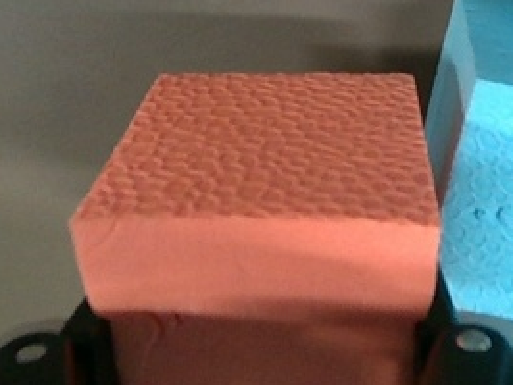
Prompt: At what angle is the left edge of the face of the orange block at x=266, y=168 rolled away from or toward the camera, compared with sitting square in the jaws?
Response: 0°

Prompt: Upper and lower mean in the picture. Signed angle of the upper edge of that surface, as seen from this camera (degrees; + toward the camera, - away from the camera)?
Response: -60

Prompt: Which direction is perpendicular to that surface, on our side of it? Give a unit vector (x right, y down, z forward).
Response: x=-0.05, y=-0.85, z=-0.53

